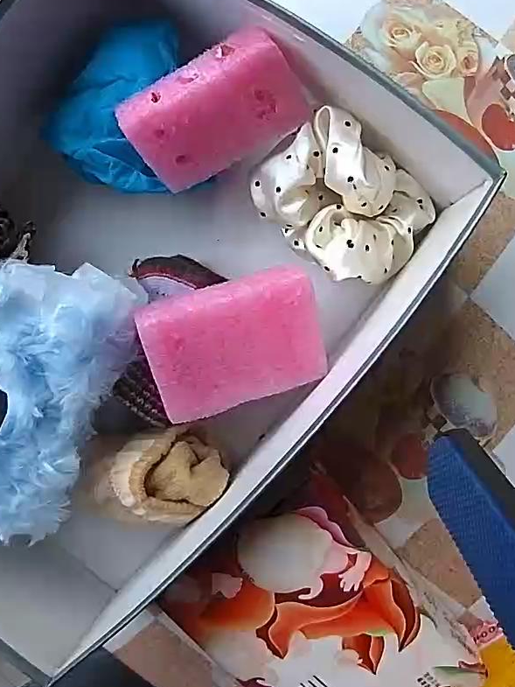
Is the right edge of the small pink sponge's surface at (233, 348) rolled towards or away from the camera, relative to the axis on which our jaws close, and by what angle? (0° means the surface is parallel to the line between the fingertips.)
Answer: 7° away from the camera
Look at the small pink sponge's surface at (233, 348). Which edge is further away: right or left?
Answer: the right edge
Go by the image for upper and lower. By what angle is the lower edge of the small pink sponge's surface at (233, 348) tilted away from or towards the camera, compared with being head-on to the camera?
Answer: 21° away from the camera
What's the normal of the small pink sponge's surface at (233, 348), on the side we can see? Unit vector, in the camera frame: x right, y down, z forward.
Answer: x=0.23, y=0.34, z=-0.91
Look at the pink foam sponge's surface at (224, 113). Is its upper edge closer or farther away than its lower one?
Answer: closer
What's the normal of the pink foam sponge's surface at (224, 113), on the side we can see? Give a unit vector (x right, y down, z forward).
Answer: x=0.29, y=0.76, z=-0.58
